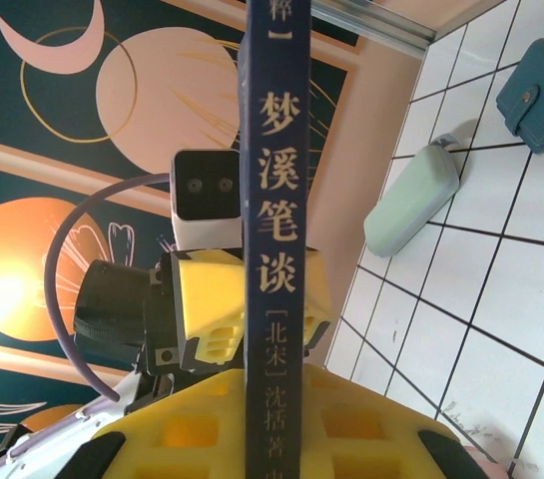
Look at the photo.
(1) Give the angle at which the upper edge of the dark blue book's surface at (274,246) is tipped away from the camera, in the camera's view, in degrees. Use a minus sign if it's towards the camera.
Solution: -7
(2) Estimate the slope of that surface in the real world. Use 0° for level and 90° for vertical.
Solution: 83 deg
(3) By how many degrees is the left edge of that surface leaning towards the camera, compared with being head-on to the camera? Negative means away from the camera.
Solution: 4
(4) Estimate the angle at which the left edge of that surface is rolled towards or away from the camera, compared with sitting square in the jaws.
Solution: towards by 3 deg
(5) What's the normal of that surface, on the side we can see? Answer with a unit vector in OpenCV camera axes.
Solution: [0.07, 0.11, -0.99]
